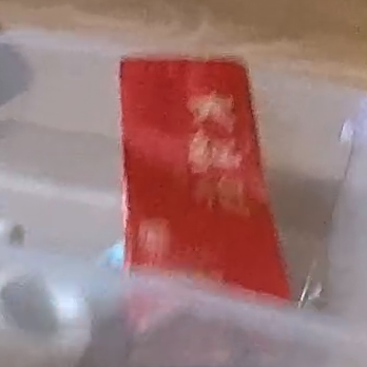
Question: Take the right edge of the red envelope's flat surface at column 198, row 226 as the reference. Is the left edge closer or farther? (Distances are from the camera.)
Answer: closer

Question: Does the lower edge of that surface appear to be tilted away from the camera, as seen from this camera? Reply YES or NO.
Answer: NO

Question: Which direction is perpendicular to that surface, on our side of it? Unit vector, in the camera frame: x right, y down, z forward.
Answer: x=0.14, y=-0.71, z=-0.69

